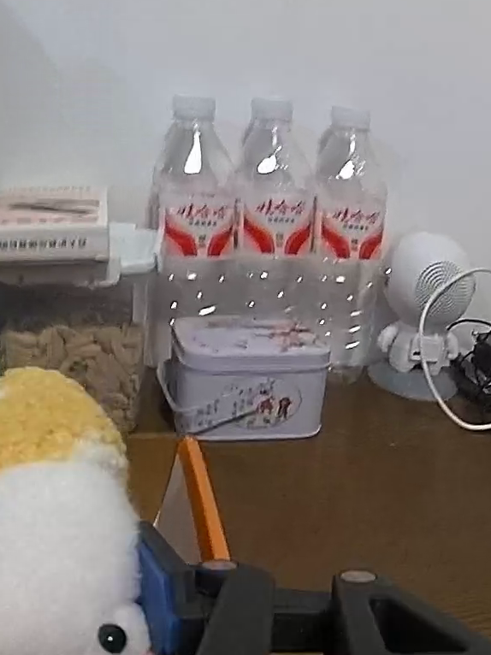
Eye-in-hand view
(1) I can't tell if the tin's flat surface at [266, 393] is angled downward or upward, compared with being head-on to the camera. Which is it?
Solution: Down.
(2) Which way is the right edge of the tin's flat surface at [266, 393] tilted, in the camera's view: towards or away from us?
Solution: Away.
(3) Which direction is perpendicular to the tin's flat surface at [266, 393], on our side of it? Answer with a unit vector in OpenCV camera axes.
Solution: x=0.31, y=0.26, z=-0.91
